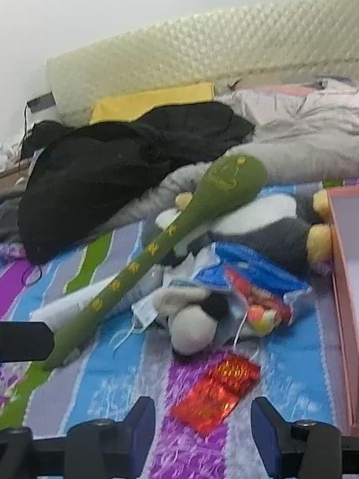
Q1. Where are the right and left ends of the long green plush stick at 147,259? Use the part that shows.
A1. 256,158 and 43,366

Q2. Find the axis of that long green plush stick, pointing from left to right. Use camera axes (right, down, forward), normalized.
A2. x=0.71, y=-0.68, z=0.18

